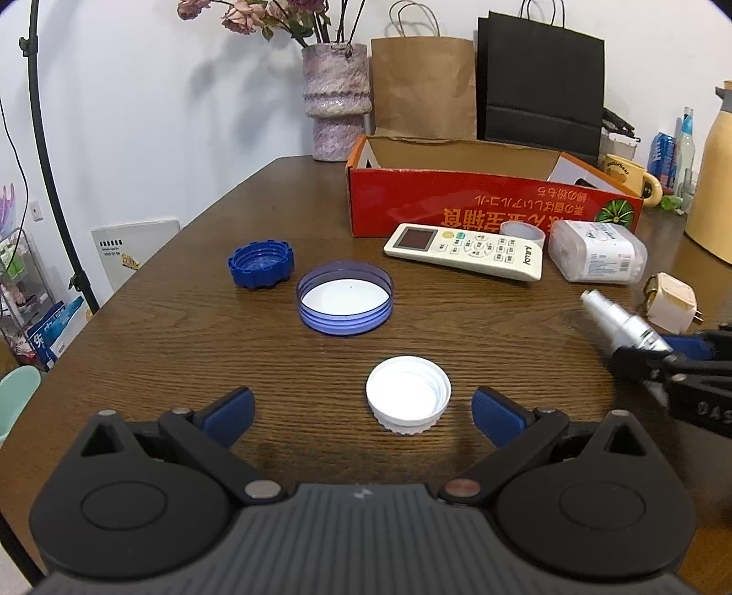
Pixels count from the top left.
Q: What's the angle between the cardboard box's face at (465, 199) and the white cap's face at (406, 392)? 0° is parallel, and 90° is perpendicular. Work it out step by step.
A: Normal (right, down, forward): [-0.05, 0.61, -0.79]
Other normal: [0.00, -0.79, -0.62]
Result: 90 degrees
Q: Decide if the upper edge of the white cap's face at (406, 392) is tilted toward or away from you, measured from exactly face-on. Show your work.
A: Normal (right, down, forward): [0.00, -0.79, -0.62]
Result: Away
